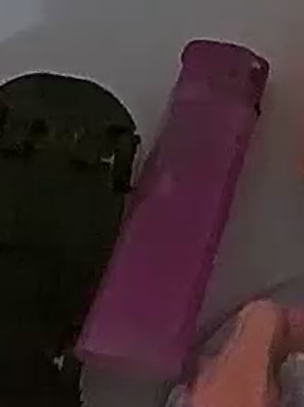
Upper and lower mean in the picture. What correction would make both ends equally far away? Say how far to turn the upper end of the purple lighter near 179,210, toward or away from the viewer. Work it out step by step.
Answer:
Ends: upper 228,44; lower 126,374
Axis, lower to upper (right, down, forward): (0.27, -0.85, 0.46)
Result: Turn it 28° toward the viewer
